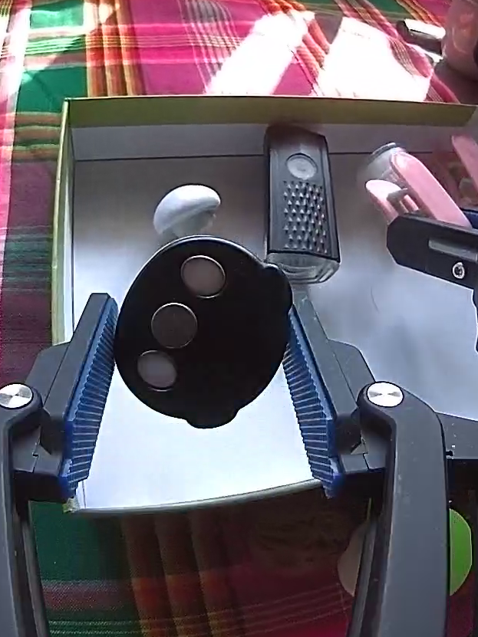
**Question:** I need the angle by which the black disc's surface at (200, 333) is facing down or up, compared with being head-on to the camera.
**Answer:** 9° down

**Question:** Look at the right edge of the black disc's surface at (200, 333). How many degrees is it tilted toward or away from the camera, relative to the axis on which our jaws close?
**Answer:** 5° toward the camera

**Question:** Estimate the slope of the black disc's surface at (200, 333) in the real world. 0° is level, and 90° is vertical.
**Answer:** 33°

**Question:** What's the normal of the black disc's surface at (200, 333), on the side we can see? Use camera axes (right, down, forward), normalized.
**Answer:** [0.01, 0.12, -0.99]

